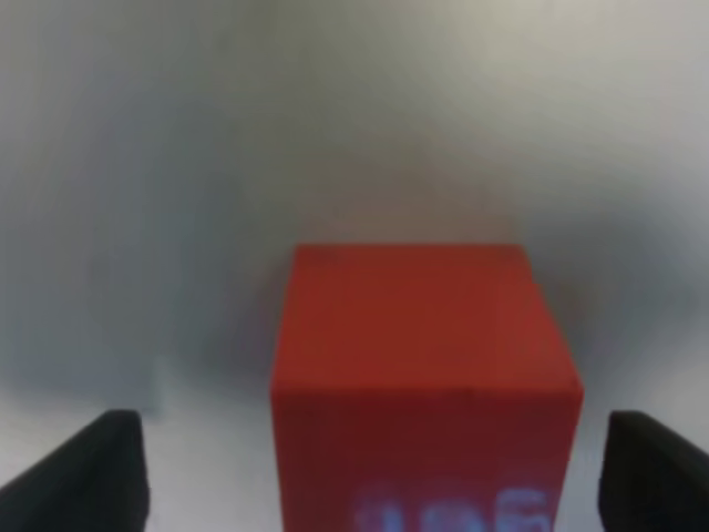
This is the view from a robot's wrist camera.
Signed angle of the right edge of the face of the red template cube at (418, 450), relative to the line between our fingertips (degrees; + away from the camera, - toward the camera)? 0
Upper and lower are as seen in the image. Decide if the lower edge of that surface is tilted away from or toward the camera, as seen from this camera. Away
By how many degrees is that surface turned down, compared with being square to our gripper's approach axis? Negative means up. 4
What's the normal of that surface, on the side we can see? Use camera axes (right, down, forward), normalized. x=-0.01, y=0.45, z=-0.89
